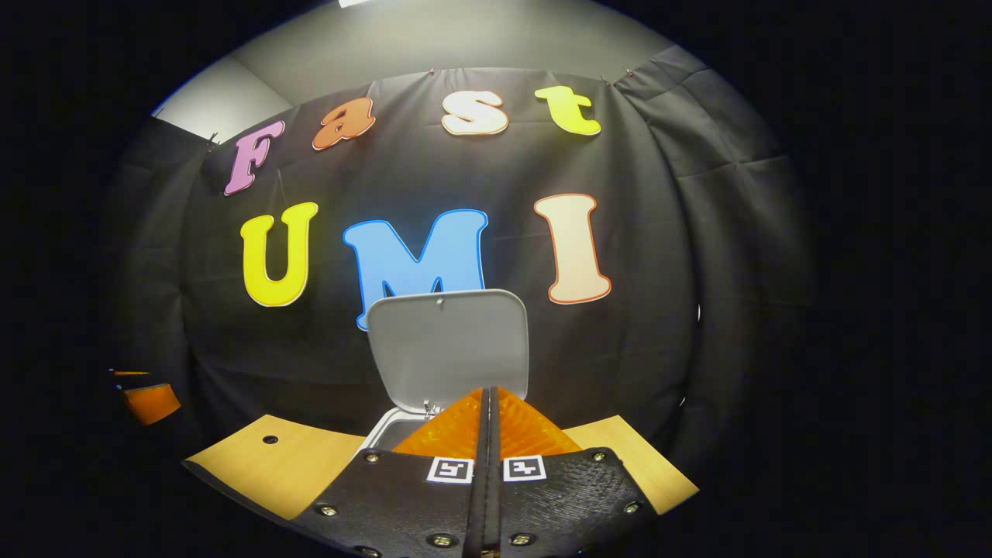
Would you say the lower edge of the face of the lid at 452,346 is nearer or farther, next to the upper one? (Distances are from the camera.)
Farther.
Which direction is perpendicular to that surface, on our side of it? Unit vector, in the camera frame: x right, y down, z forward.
(0.13, 0.23, -0.96)
